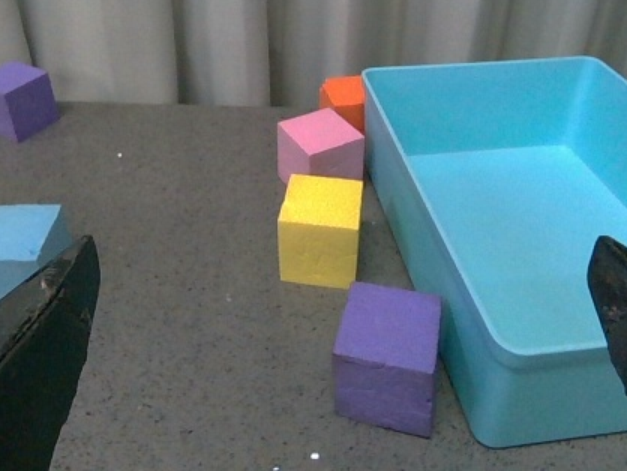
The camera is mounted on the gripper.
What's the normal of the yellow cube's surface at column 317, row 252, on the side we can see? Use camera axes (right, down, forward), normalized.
(-0.16, 0.67, -0.72)
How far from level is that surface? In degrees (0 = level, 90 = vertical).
89 deg
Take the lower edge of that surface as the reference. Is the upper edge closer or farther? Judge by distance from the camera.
Closer
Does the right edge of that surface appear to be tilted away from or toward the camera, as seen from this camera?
Toward
